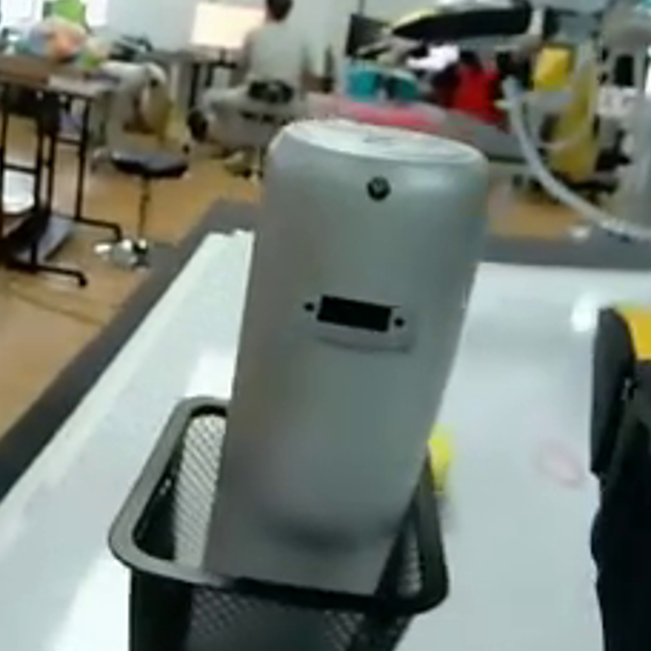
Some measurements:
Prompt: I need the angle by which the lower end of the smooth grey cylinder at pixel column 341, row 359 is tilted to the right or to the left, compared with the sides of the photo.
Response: 12° left

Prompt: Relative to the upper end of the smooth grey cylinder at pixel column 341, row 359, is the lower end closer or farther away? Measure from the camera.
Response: farther away

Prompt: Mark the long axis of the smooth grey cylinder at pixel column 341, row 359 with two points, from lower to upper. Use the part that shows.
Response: column 287, row 585 and column 381, row 125

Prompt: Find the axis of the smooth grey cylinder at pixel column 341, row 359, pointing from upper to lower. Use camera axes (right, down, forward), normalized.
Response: x=-0.15, y=0.89, z=0.42

